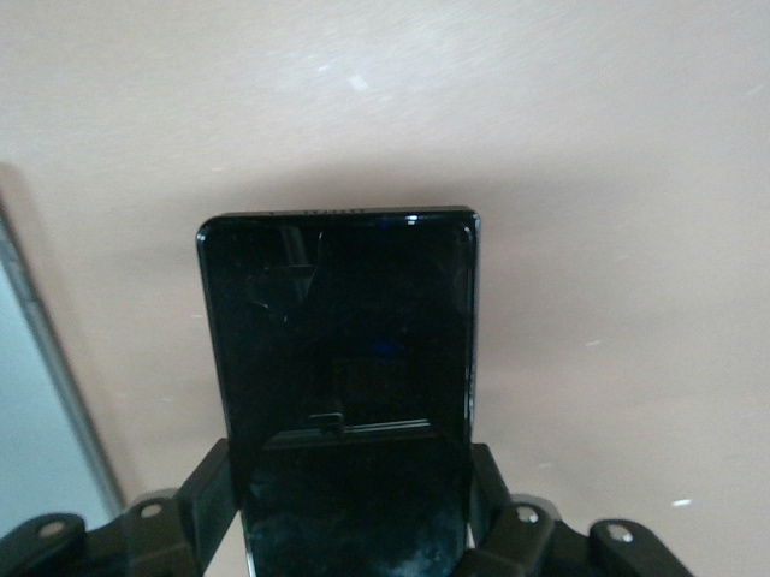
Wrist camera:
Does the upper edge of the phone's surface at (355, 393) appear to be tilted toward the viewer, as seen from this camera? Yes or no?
Yes.
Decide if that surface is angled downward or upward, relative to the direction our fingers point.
Downward.
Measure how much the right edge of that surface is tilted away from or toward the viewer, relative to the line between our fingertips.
Away from the viewer by 2°.
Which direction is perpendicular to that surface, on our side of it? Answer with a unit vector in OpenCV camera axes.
x=0.03, y=0.26, z=-0.96
